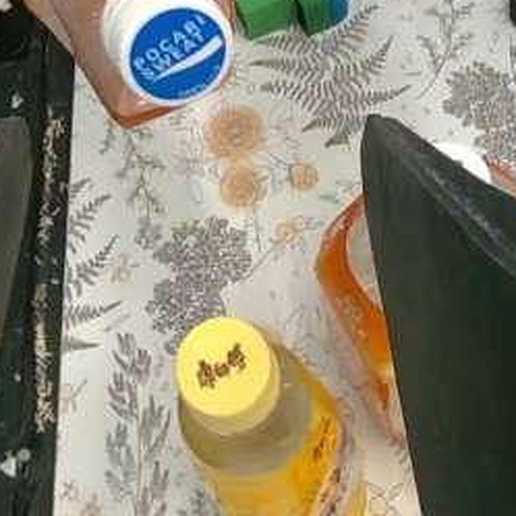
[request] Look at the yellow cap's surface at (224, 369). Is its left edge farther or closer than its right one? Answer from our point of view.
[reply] Farther
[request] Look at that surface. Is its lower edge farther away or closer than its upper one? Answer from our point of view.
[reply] Closer
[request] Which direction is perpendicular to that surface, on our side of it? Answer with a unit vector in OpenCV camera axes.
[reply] (-0.16, -0.39, -0.91)
